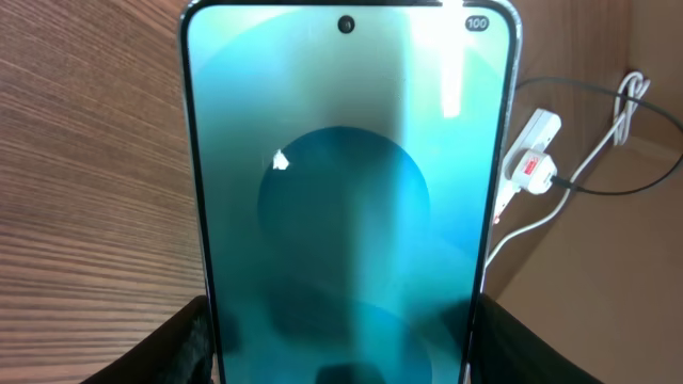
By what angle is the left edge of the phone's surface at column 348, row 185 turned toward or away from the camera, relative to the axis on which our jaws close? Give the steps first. Normal (right, down, forward): [0.00, 0.29, -0.96]
Line between the fingertips: [1.00, 0.01, 0.00]
Result: 0 deg
